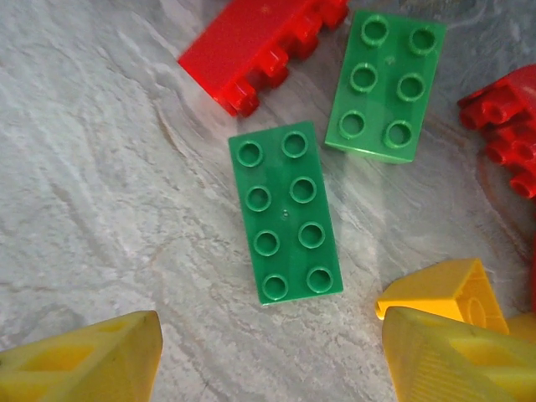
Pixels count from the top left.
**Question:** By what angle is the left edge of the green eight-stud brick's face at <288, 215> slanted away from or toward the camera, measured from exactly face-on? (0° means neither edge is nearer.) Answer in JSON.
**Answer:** {"direction": "away", "degrees": 2}

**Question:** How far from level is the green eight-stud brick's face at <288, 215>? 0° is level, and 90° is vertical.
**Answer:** 1°.

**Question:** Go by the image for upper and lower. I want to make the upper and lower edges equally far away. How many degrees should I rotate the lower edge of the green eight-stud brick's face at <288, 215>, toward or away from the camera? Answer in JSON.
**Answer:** {"turn": "toward", "degrees": 4}

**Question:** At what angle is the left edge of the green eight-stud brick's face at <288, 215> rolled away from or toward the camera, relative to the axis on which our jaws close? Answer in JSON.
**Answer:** {"direction": "away", "degrees": 5}

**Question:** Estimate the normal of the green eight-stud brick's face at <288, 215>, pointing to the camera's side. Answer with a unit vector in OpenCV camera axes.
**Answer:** (-0.10, 0.03, -0.99)

